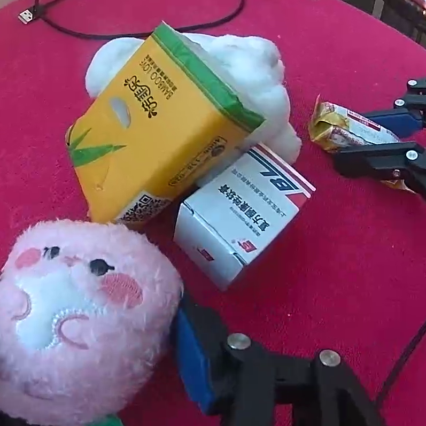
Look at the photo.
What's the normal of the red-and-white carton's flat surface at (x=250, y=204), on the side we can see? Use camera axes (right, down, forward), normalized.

x=0.22, y=-0.49, z=-0.84

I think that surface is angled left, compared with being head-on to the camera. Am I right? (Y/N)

N

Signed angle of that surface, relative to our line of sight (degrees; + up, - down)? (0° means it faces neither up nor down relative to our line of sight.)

33

